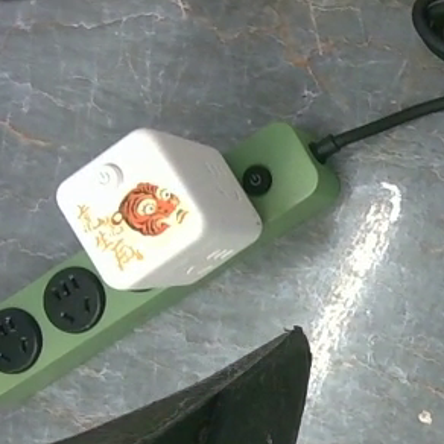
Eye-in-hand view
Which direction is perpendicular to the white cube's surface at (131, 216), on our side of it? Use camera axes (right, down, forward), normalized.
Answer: (-0.48, -0.05, -0.88)
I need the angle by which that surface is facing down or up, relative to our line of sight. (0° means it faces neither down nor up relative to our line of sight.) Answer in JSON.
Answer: {"direction": "up", "degrees": 4}
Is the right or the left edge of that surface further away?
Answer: Left
